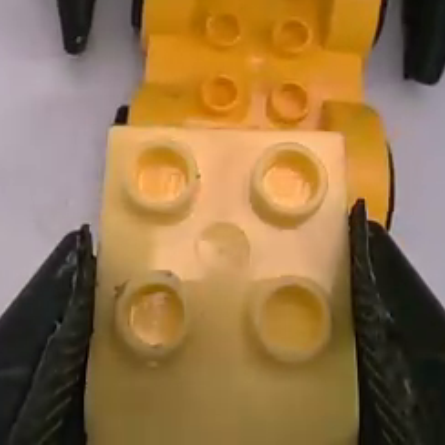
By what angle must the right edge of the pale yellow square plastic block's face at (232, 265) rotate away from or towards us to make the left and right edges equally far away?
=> turn it towards us by 1°
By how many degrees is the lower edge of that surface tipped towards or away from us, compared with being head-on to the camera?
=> towards us by 6°
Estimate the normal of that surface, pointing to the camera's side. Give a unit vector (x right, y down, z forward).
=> x=0.00, y=-0.16, z=-0.99
